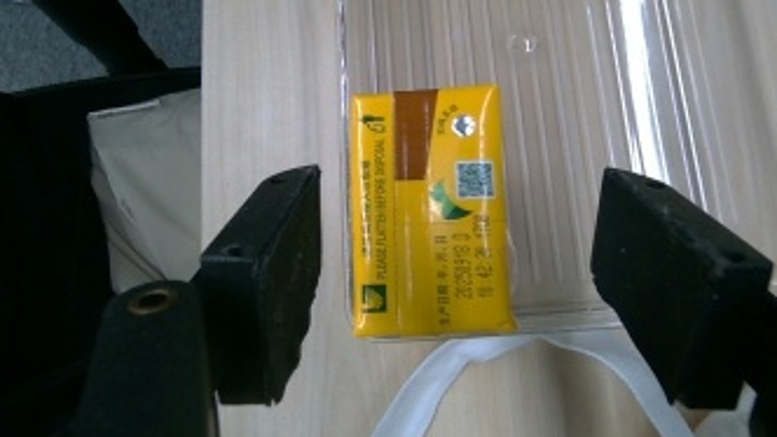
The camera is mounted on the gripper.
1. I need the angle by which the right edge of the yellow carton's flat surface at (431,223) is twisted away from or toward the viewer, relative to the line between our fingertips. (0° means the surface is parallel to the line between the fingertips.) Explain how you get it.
Normal (right, down, forward): (-0.14, -0.10, -0.99)
Line between the fingertips: (1.00, 0.01, -0.03)
Result: Toward the viewer by 6 deg
